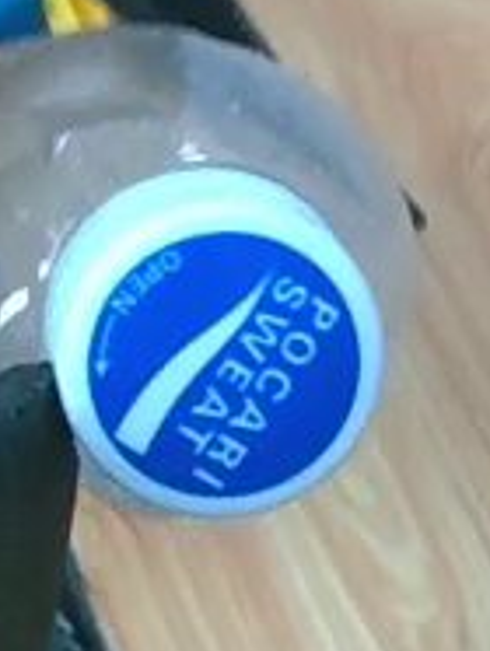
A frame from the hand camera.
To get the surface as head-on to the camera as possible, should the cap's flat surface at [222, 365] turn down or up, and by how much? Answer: turn it up by 13°
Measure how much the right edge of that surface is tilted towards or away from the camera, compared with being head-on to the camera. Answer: away from the camera by 5°
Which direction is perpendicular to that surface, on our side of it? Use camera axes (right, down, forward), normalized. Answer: [0.09, 0.20, -0.98]
